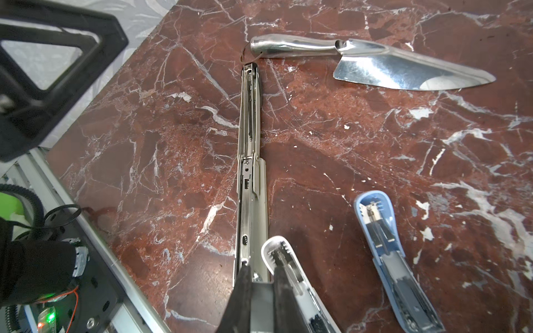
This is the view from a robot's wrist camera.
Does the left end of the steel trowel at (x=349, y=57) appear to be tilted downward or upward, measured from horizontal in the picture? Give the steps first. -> Ends: left (x=247, y=36); right (x=490, y=86)
Result: up
